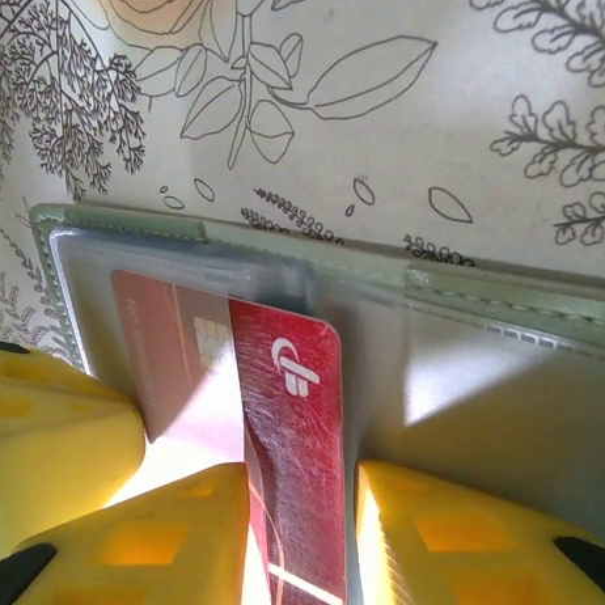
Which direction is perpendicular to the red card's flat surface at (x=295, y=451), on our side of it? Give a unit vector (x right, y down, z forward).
x=-0.50, y=0.38, z=-0.77
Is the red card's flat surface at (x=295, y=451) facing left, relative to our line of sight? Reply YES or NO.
YES
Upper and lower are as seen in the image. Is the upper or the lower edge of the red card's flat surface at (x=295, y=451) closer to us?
Upper
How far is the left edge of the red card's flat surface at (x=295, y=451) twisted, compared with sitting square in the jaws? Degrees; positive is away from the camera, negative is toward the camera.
31
